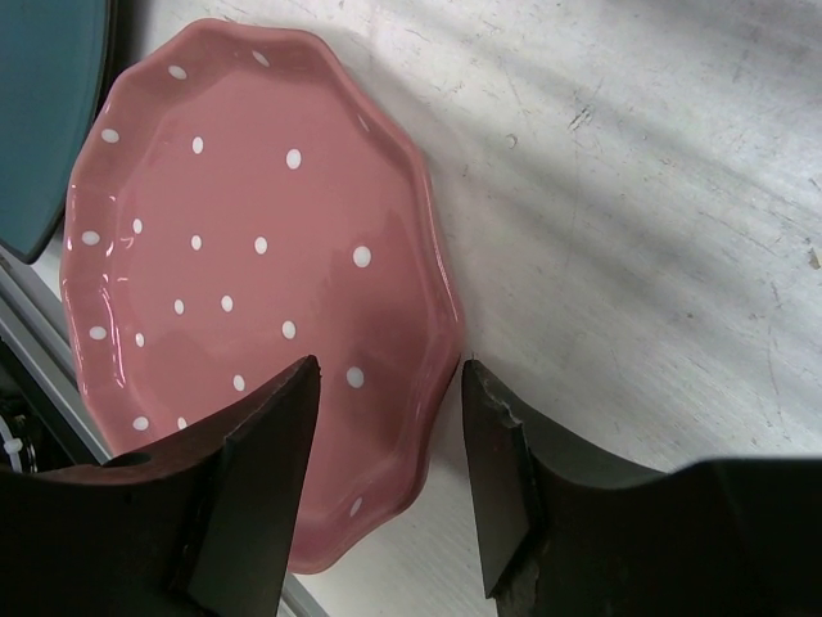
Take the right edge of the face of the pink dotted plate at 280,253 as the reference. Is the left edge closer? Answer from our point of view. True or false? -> False
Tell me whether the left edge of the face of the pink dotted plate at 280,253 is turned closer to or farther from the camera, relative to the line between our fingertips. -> Farther
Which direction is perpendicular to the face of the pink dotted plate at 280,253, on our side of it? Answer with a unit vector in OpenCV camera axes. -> x=-0.46, y=0.09, z=-0.88
